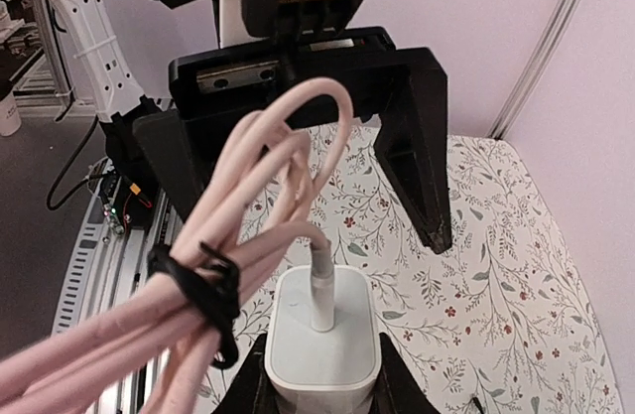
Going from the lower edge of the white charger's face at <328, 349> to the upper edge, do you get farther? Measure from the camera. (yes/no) Yes
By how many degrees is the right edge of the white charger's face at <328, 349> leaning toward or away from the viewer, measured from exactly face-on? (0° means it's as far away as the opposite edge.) Away from the viewer by 3°
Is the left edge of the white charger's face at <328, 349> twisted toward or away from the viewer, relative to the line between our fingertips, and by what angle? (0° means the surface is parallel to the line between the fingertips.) Toward the viewer by 2°
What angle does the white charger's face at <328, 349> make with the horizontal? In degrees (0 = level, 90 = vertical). 9°
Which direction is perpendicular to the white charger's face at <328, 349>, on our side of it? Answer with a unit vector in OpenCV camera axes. x=0.02, y=-0.65, z=-0.76
